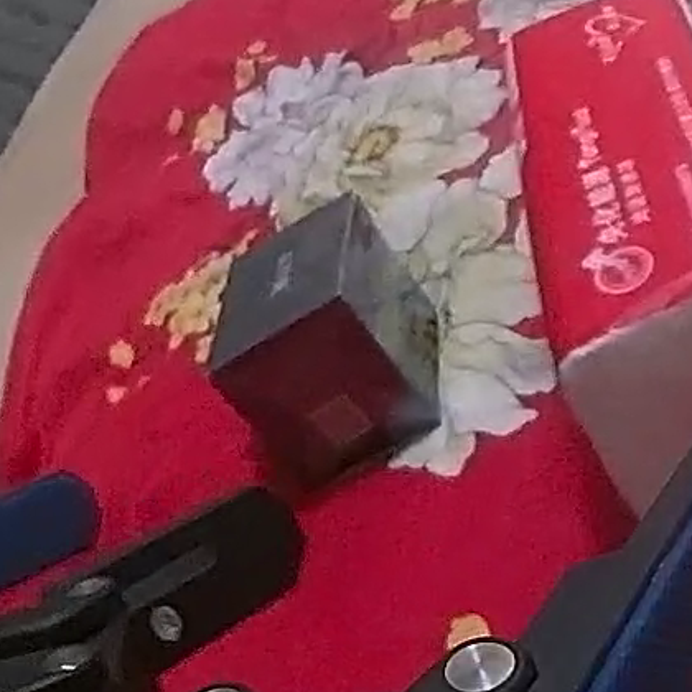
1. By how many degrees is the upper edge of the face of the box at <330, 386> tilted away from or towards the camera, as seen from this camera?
towards the camera by 39°
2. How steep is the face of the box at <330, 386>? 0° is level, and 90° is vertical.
83°
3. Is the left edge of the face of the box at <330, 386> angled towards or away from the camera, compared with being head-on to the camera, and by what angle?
away from the camera by 6°
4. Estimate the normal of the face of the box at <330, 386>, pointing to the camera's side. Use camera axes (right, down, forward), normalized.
[-0.07, 0.60, -0.80]
